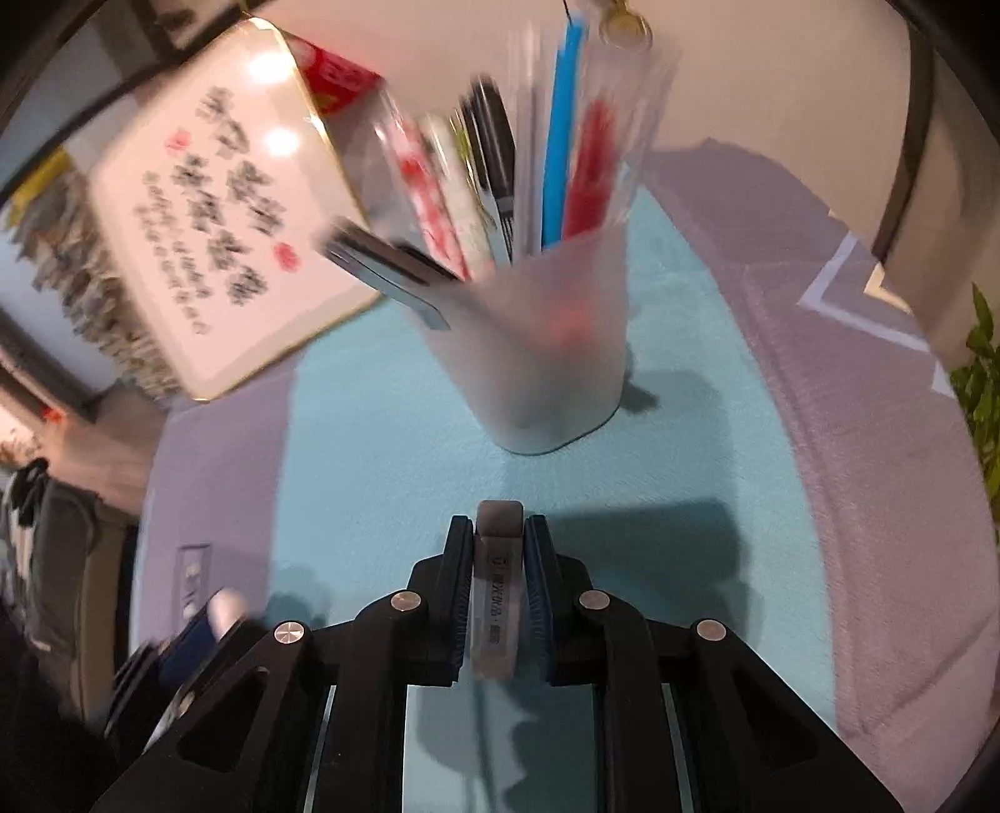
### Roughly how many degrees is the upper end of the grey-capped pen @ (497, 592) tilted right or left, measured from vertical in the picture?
right by 2°

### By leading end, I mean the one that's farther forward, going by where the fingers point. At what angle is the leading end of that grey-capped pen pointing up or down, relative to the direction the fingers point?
up by 60°

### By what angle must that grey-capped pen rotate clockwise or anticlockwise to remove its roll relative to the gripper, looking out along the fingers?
turn it anticlockwise by 2°

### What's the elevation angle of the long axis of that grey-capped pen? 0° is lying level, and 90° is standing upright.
12°

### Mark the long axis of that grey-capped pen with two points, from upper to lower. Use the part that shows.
(499, 500) and (494, 682)

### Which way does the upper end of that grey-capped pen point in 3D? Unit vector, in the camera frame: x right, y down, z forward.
x=0.02, y=-0.95, z=0.31

